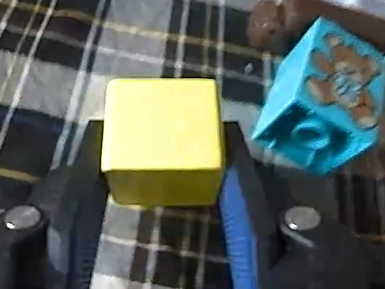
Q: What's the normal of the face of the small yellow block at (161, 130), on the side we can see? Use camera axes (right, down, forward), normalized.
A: x=0.01, y=-0.35, z=-0.94
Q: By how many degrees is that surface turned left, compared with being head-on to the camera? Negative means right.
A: 3
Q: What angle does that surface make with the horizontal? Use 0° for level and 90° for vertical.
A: 16 degrees
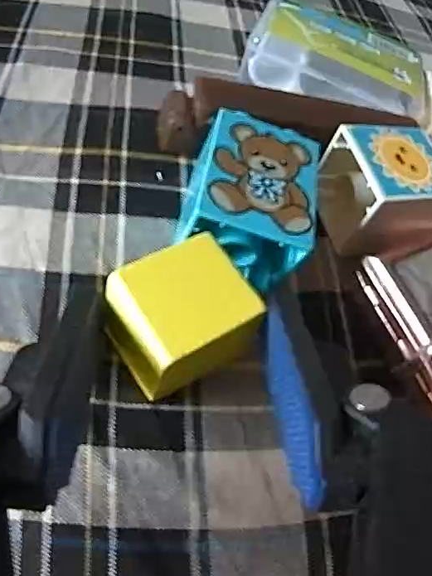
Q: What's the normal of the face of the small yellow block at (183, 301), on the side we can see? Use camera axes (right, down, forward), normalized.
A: x=0.26, y=-0.42, z=-0.87
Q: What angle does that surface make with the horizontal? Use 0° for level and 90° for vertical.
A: 3 degrees
